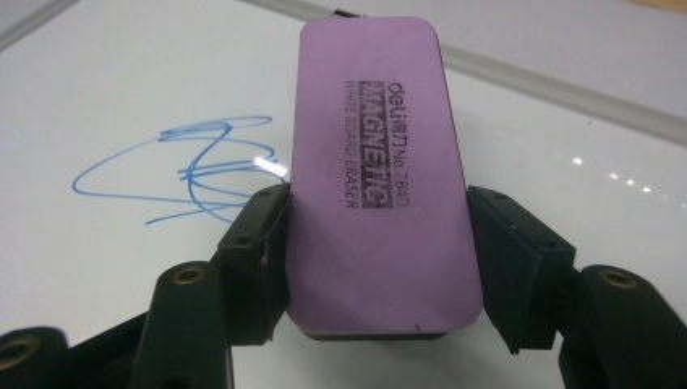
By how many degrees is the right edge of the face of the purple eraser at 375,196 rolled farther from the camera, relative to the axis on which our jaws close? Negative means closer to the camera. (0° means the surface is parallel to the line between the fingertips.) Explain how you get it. Normal (right, down, forward): (-0.03, -0.38, -0.93)
Line between the fingertips: (1.00, 0.01, 0.01)
Result: -2
